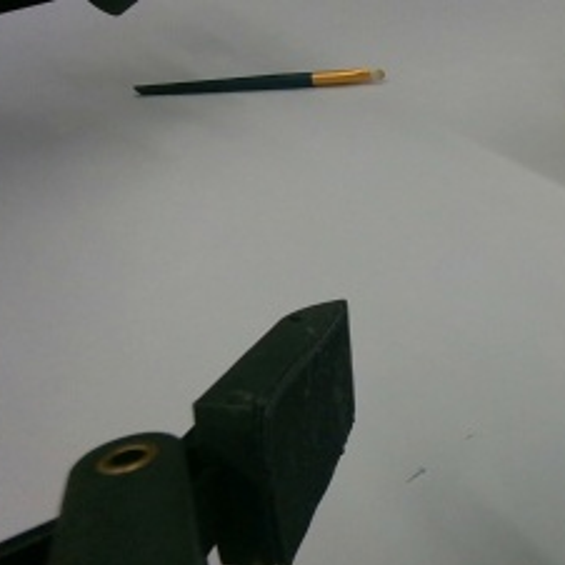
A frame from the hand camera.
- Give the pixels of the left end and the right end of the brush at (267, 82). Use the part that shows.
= (136, 91) and (383, 74)
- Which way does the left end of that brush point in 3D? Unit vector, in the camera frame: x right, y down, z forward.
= (-0.91, 0.05, 0.40)
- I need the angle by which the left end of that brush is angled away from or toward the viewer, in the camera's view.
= away by 23 deg
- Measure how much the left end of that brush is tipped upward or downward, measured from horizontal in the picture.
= down by 4 deg
